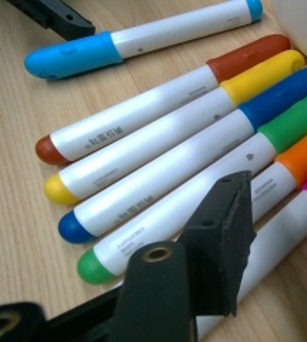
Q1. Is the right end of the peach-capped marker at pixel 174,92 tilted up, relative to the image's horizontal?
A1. Yes.

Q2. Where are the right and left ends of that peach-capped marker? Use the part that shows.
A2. 287,36 and 41,159

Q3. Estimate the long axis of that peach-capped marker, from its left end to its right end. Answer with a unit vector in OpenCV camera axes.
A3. x=0.84, y=-0.51, z=-0.16

